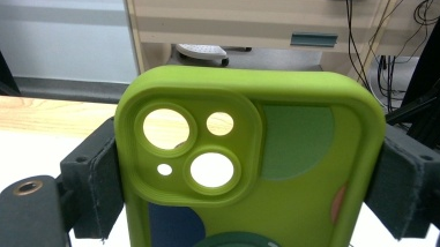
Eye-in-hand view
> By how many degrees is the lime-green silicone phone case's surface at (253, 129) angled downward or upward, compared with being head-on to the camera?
down by 26°
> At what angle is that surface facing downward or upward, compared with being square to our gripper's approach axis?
down by 4°
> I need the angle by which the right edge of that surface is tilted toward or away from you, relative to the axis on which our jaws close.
0°
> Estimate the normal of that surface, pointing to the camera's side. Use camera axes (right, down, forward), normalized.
x=0.02, y=0.42, z=-0.91
